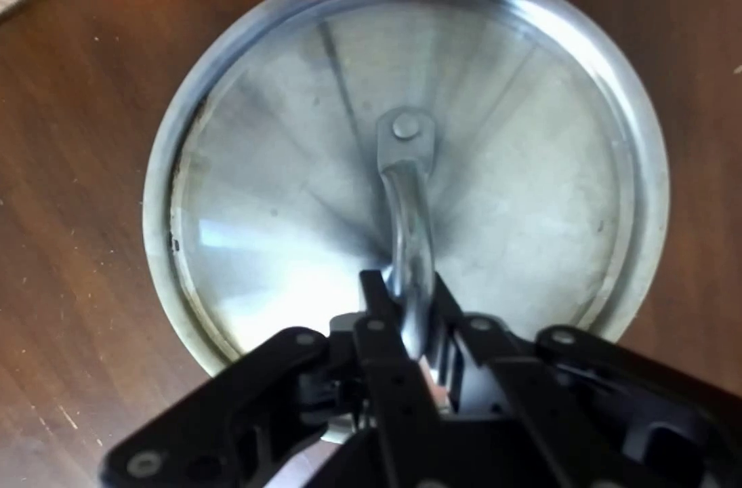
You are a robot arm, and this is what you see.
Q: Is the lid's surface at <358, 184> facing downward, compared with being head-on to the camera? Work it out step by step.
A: Normal (right, down, forward): [0.08, 0.33, -0.94]
Result: Yes
